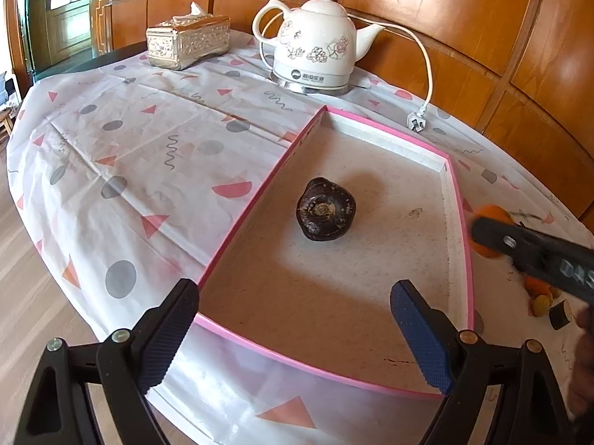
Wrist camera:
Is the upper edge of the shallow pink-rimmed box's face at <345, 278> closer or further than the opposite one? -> Further.
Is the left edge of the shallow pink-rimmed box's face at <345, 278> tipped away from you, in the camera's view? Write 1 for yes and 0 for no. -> 0
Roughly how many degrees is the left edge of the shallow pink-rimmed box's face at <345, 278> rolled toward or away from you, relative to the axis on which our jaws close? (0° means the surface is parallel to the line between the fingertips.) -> 9° toward me.
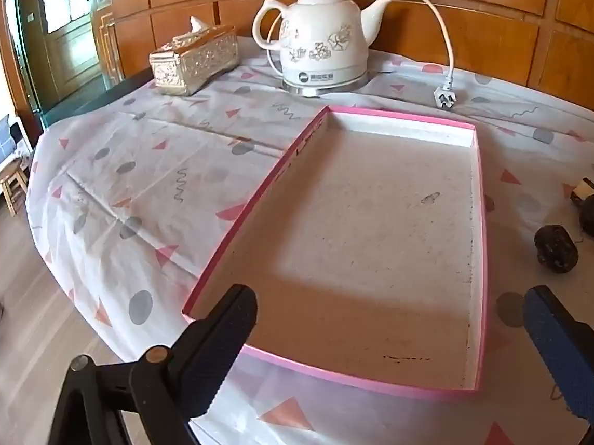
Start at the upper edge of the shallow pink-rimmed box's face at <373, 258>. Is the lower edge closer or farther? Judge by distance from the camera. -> Closer.
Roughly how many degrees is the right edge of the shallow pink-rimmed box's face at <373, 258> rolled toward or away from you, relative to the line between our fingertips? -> 2° away from me.
